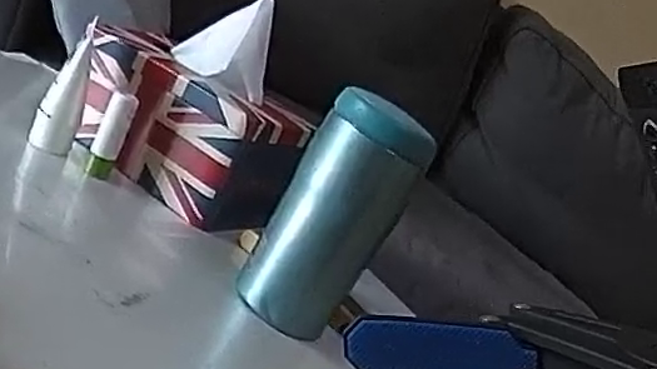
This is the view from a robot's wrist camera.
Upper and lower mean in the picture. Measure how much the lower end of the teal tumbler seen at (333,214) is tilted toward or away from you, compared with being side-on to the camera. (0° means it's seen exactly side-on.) Away from me by 15 degrees.
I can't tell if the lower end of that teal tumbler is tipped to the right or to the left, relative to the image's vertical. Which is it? To the left.
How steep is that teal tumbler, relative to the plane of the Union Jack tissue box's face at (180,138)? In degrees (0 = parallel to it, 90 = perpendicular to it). 0 degrees.
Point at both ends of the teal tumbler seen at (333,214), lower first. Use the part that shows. (268,323) and (395,105)
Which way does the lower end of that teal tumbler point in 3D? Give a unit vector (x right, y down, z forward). (-0.50, 0.84, 0.23)
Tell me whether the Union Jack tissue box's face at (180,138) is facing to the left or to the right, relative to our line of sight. To the left.
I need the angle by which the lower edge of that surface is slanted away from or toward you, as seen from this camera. 0 degrees.
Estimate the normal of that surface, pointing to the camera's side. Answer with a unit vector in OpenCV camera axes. (-0.40, 0.01, -0.91)
